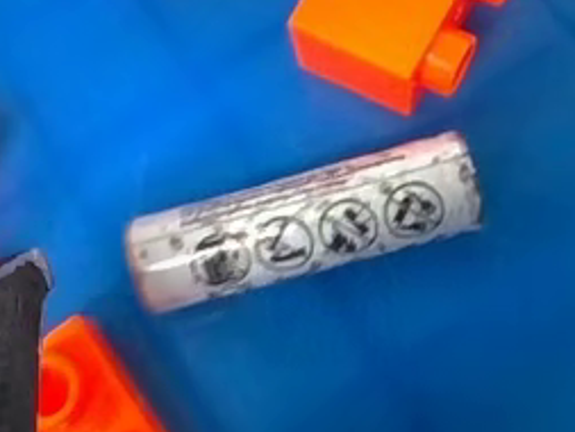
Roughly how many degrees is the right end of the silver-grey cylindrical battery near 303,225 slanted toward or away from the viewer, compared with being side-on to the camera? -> Toward the viewer by 3 deg
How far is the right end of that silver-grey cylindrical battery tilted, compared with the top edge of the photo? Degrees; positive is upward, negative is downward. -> 16
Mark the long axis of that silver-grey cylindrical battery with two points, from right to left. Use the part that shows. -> 477,174 and 132,275
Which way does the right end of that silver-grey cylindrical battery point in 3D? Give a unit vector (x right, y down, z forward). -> (0.96, -0.28, -0.06)
